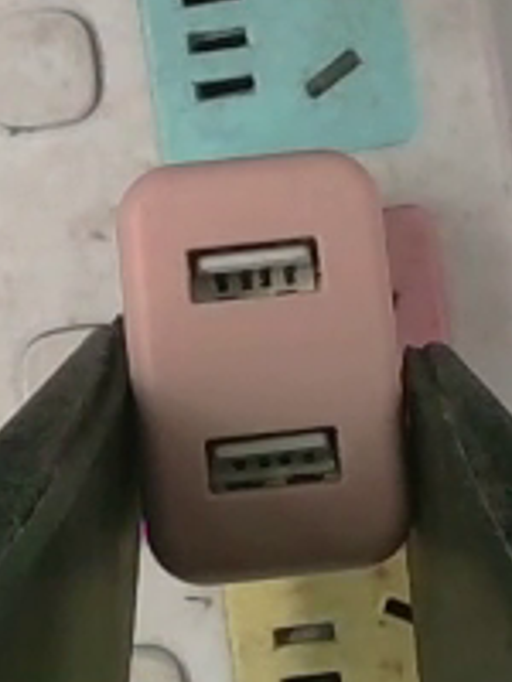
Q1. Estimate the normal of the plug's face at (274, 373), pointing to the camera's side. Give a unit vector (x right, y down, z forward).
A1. (-0.02, 0.03, -1.00)

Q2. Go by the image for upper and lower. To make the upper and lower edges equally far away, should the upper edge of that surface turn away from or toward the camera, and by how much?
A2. turn it away from the camera by 3°

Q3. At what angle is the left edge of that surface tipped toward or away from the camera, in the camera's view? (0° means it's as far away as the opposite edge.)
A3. 0°

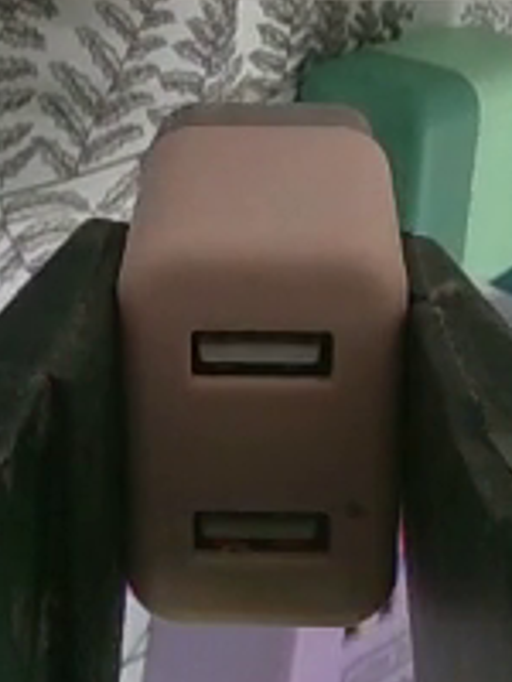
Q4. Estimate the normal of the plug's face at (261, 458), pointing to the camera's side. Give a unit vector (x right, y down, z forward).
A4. (-0.07, 0.40, -0.92)

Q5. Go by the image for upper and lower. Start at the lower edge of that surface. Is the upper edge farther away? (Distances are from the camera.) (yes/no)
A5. no

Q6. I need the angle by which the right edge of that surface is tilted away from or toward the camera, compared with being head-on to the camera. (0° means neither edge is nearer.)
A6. toward the camera by 4°

